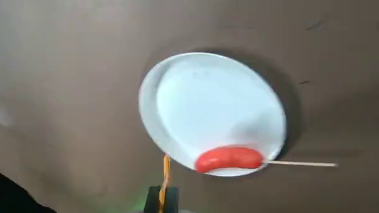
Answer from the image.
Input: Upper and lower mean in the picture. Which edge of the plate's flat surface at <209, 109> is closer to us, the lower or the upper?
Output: the upper edge
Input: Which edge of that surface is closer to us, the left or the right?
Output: the right edge
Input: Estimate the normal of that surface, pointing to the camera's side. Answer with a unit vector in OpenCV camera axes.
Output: [-0.38, 0.52, -0.76]
